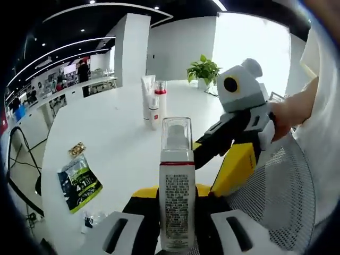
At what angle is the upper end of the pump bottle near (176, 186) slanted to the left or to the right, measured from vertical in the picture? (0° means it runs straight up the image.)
0 deg
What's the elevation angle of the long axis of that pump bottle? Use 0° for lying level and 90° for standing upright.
36 deg
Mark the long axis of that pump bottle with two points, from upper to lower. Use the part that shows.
(177, 117) and (176, 252)
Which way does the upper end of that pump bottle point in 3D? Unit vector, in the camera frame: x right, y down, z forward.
x=0.02, y=-0.92, z=0.38
